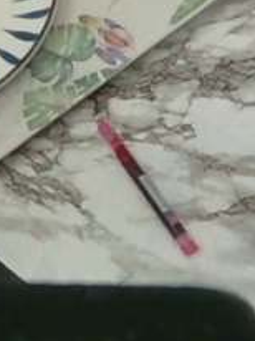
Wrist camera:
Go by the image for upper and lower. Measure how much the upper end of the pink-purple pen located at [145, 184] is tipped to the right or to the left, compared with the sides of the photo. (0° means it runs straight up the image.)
left by 35 degrees
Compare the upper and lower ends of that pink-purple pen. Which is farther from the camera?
upper
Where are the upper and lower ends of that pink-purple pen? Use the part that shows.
[99, 120] and [194, 253]
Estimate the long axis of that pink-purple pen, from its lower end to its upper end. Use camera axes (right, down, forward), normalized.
(-0.49, -0.74, 0.45)
